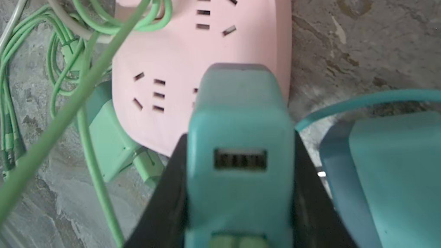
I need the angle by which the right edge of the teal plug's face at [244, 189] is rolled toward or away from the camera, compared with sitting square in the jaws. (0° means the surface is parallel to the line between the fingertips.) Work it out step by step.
Normal (right, down, forward): x=-0.07, y=0.38, z=-0.92
Line between the fingertips: x=1.00, y=0.00, z=-0.02
Result: Toward by 3 degrees.

